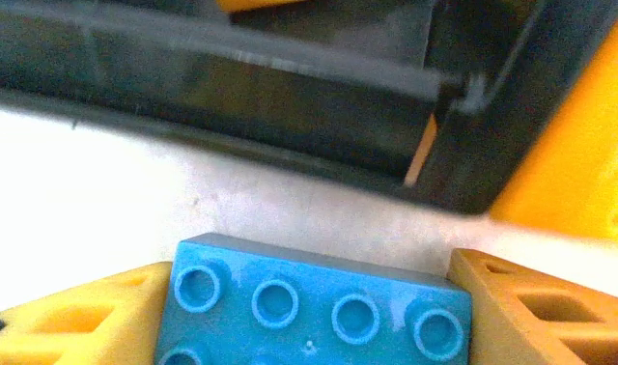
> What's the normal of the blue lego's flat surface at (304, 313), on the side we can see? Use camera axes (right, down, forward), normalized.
[-0.02, -0.08, -1.00]
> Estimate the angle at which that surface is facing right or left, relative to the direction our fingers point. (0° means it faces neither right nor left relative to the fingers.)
1° left
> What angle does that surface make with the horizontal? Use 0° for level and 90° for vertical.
4°
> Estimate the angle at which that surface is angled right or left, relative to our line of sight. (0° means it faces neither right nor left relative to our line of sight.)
2° left
